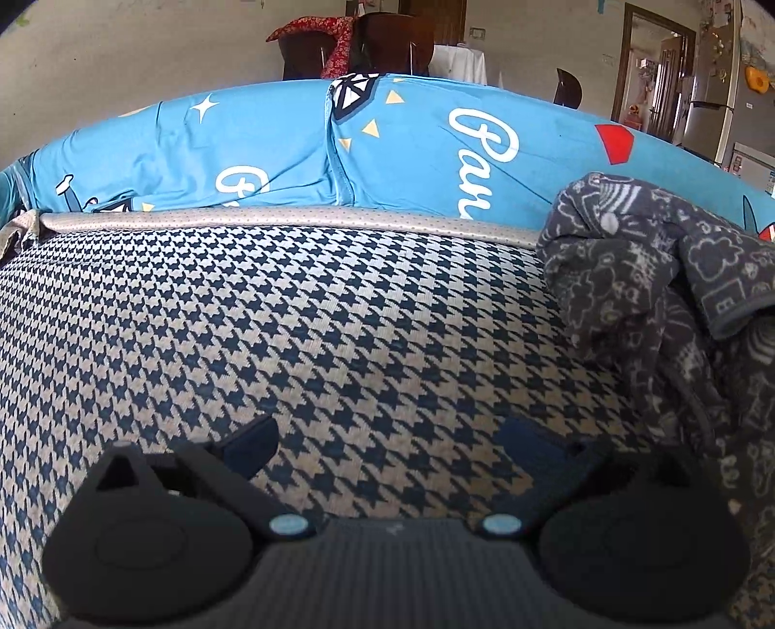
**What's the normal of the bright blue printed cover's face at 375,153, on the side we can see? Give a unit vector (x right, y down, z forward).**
(-0.10, 0.33, -0.94)

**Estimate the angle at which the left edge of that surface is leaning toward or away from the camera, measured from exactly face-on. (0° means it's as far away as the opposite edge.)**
8 degrees away

